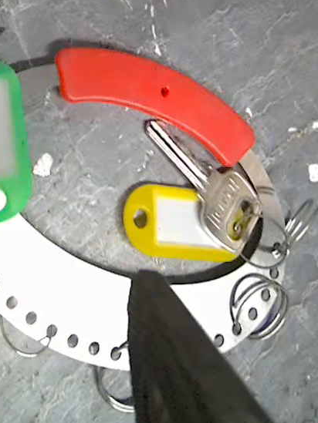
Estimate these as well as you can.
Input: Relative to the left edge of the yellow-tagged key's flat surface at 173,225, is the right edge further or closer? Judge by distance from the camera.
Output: Further.
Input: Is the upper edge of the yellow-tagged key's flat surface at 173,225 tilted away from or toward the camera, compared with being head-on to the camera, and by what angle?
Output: 5° toward.
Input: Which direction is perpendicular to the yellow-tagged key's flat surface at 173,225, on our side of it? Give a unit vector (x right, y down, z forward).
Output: [0.55, 0.06, -0.84]
